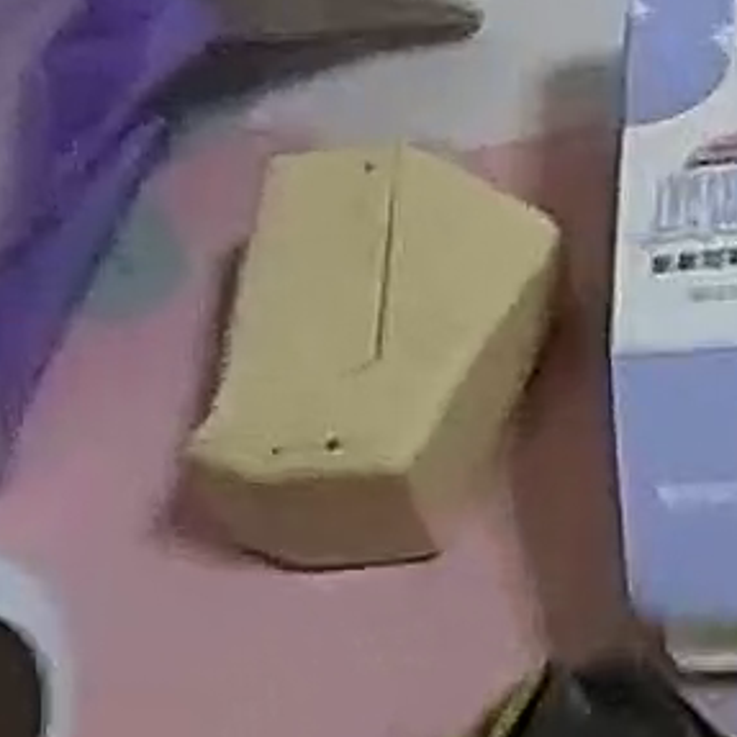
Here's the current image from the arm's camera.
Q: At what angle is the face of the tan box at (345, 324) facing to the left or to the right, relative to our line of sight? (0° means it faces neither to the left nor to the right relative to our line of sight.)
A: 16° left
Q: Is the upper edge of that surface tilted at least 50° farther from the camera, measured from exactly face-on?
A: no
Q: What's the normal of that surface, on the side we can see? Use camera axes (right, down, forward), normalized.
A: [-0.21, -0.58, -0.79]
